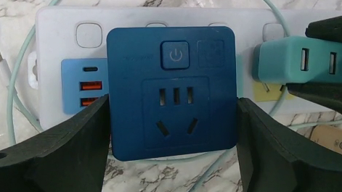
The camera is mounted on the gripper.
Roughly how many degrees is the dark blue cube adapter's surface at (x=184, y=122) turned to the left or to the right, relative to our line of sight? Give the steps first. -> Normal (right, down, forward): x=0.16, y=0.12, z=-0.98
Result: 12 degrees right
